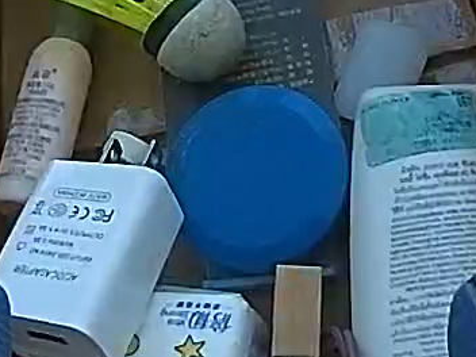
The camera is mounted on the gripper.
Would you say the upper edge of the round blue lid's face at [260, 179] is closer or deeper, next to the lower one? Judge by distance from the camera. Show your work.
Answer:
Normal (right, down, forward): [-0.27, -0.25, -0.93]
Result: Deeper.
